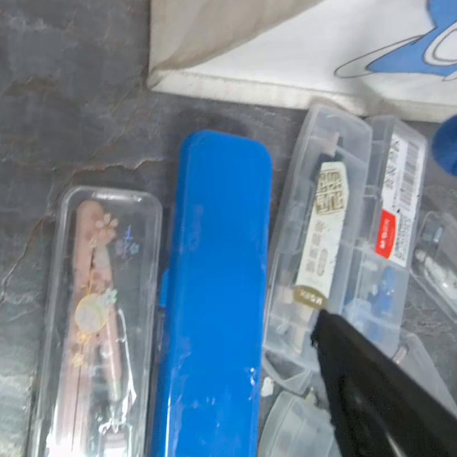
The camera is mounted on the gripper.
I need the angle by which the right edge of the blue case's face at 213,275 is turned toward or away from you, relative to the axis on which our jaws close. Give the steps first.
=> Normal (right, down, forward): x=0.56, y=0.12, z=-0.82
Line between the fingertips: x=0.97, y=-0.04, z=0.25
Result: away by 19°
